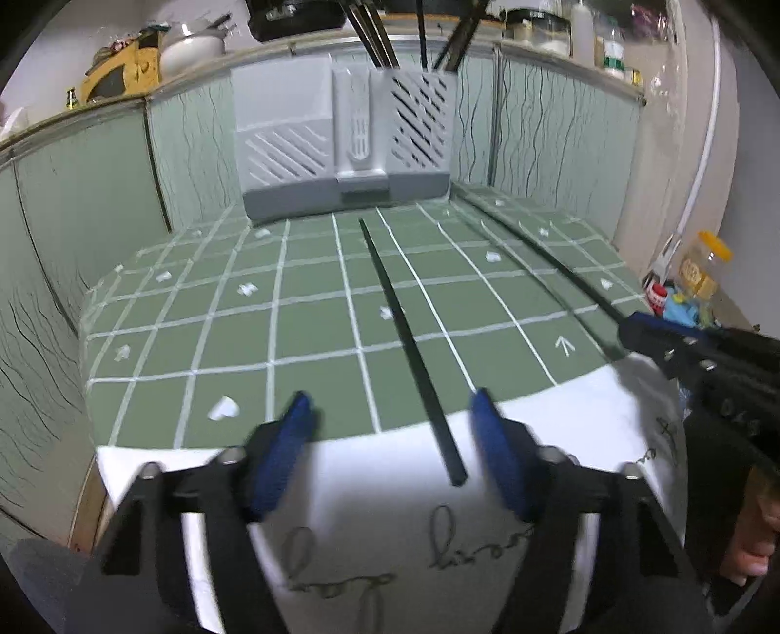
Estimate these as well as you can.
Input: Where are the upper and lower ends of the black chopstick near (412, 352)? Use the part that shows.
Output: (360, 218) and (461, 485)
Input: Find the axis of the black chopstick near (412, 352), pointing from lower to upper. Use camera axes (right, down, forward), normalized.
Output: x=-0.22, y=-0.64, z=0.73
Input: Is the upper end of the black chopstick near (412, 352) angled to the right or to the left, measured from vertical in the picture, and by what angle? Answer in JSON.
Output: {"direction": "left", "degrees": 21}
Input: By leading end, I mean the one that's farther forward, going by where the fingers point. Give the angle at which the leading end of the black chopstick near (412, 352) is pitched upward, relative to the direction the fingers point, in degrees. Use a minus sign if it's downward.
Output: 27
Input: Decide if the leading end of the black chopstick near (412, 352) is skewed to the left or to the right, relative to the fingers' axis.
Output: Left
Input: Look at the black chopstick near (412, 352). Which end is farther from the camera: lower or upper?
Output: Upper
